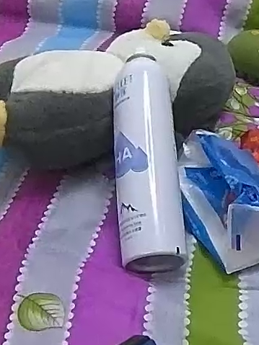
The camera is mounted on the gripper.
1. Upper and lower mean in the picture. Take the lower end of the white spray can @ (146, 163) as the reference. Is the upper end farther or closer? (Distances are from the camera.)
Farther.
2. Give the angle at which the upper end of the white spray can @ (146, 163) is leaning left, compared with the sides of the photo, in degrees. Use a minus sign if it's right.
4
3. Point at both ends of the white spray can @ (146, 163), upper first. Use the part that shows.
(140, 55) and (157, 272)
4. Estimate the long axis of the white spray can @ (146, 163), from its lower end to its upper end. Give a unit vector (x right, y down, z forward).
(-0.06, -0.88, 0.46)
